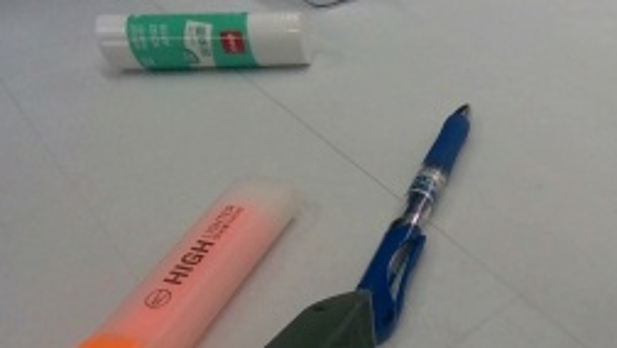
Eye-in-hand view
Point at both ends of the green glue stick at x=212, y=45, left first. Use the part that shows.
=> x=99, y=45 and x=309, y=44
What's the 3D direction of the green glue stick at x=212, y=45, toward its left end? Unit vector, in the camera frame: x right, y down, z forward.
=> (-0.97, 0.07, 0.22)
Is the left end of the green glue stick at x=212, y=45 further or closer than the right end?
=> further
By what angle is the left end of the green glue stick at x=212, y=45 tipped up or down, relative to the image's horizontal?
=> 0 degrees
